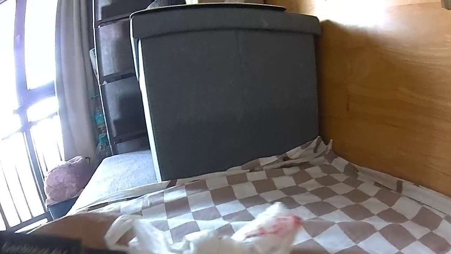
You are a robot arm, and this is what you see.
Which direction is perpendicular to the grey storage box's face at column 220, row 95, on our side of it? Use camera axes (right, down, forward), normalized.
[0.29, 0.07, -0.95]
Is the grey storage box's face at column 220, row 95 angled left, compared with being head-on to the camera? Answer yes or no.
No
